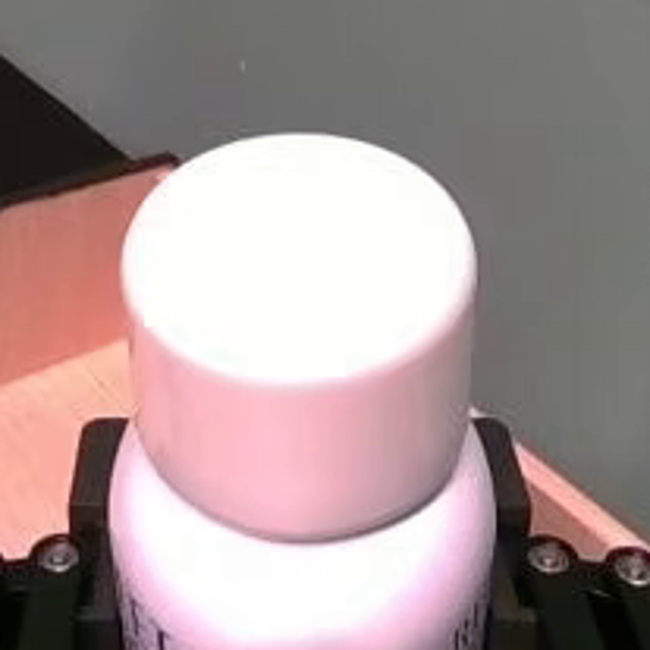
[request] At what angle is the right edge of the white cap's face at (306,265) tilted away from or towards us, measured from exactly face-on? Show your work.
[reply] Normal (right, down, forward): [0.00, -0.67, -0.74]
Result: 1° towards us.
